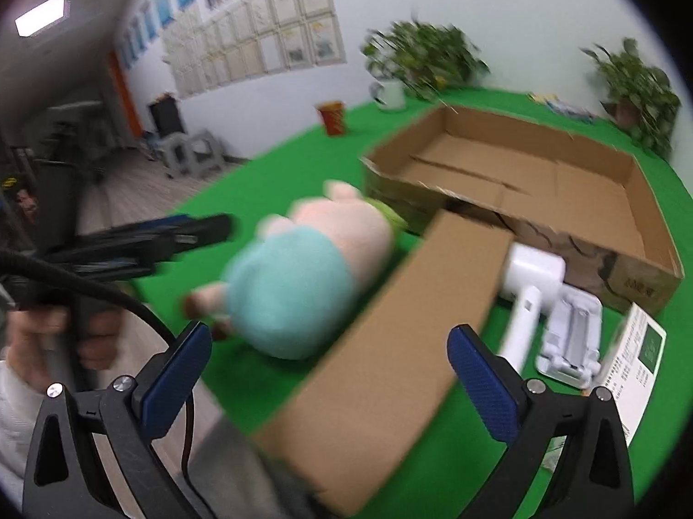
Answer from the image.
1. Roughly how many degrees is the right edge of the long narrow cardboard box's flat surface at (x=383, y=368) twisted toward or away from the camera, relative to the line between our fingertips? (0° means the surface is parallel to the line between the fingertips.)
toward by 11°
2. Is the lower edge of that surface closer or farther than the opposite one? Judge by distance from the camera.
closer
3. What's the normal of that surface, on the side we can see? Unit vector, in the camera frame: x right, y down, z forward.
[-0.15, -0.69, -0.71]
